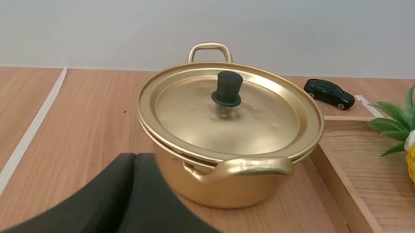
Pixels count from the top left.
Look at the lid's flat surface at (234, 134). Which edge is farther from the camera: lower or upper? upper
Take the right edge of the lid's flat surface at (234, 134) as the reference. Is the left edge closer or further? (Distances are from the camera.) closer
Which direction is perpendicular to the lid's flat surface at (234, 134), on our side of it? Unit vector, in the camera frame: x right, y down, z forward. [0.08, -0.81, -0.58]
